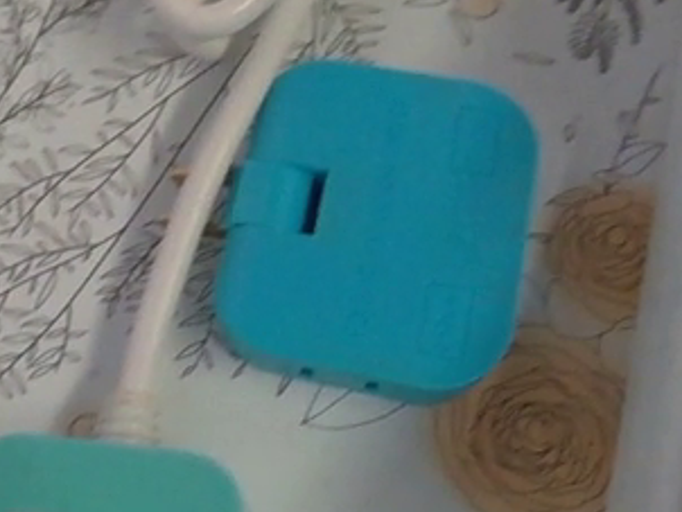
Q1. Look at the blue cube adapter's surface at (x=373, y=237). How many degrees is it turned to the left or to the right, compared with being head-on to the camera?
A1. right by 6 degrees

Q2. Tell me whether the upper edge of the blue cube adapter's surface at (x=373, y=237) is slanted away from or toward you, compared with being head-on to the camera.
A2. away

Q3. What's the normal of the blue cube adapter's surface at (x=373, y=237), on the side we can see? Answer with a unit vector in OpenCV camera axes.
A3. [0.06, -0.34, -0.94]

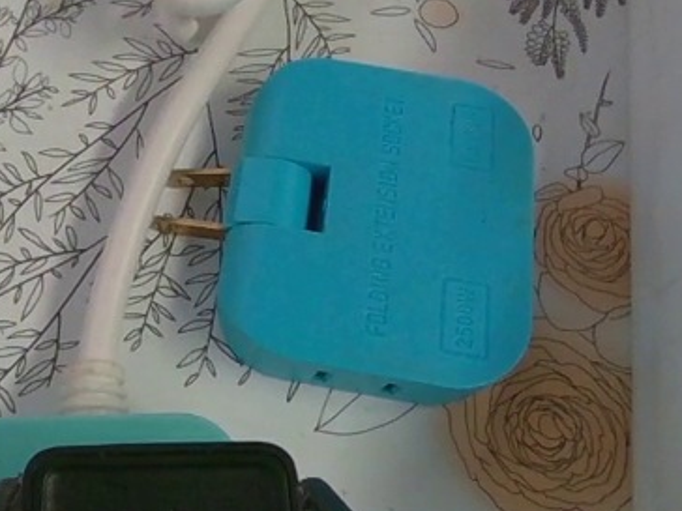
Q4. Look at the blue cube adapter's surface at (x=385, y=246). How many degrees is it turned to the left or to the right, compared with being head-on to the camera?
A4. right by 16 degrees

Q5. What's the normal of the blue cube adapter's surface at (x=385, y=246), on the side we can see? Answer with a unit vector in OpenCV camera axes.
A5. [0.21, -0.36, -0.91]

